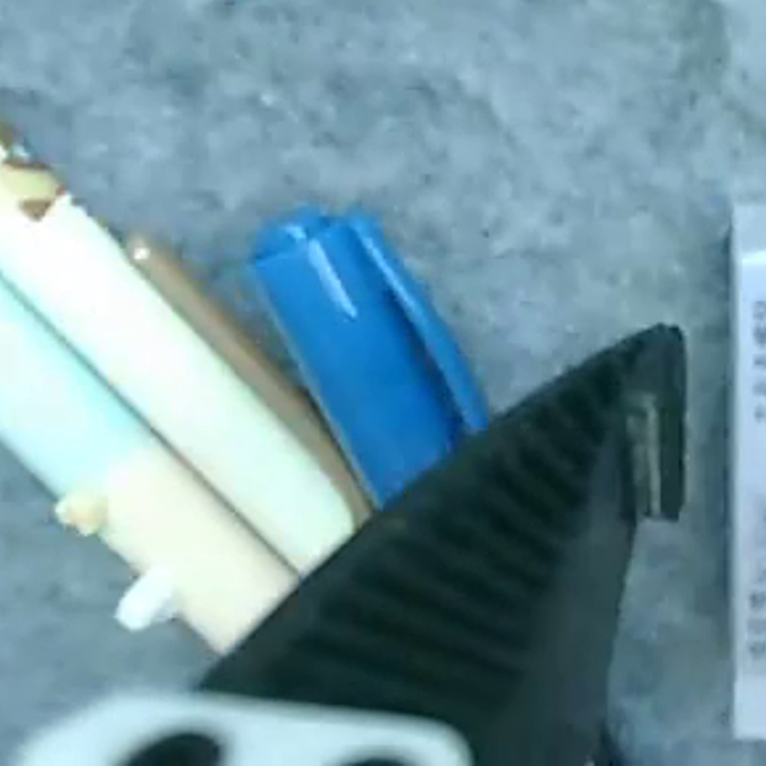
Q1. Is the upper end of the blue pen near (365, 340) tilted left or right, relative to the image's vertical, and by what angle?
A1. 30 deg left

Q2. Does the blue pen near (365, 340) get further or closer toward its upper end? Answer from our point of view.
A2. closer

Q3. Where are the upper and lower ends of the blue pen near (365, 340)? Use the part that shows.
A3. (291, 214) and (438, 466)

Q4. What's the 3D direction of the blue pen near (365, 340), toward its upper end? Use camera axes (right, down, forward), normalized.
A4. (-0.48, -0.82, -0.33)

